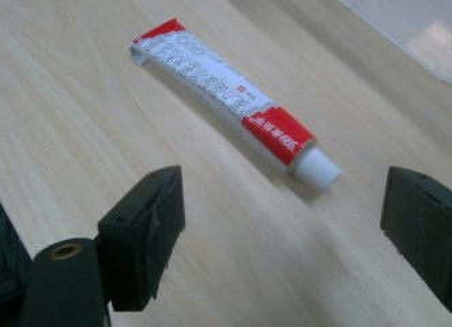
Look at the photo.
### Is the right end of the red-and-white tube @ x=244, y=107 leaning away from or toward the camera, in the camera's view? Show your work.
Ends: right x=332, y=183; left x=145, y=23
Axis, left to right (right, down, forward): x=0.67, y=0.65, z=-0.37
Result: Toward

